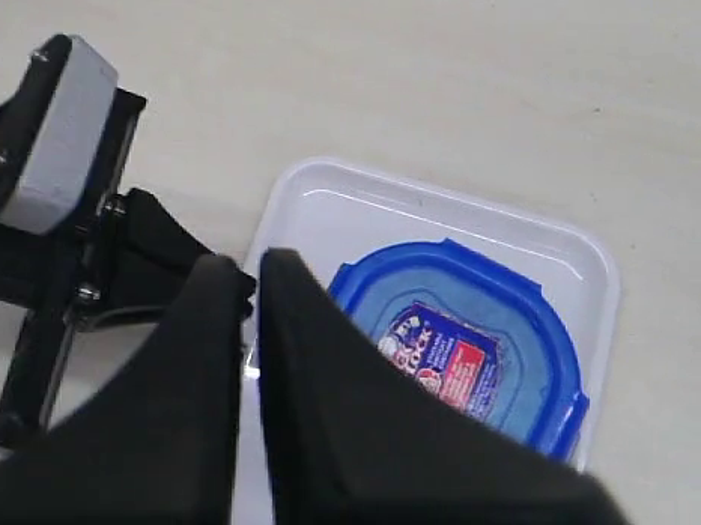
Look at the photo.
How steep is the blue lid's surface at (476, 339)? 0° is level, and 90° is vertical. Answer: 2 degrees
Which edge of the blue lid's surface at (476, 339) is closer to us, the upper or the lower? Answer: the lower edge
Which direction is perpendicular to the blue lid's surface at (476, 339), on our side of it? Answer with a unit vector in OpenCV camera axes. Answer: [-0.02, -0.23, -0.97]
